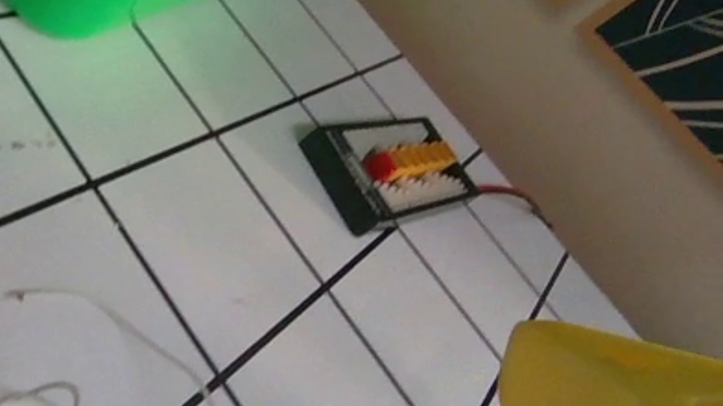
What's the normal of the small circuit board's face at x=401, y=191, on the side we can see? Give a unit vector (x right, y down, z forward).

(0.71, -0.50, -0.49)

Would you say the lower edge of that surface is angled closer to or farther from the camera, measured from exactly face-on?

closer

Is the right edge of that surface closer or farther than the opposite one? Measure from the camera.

farther

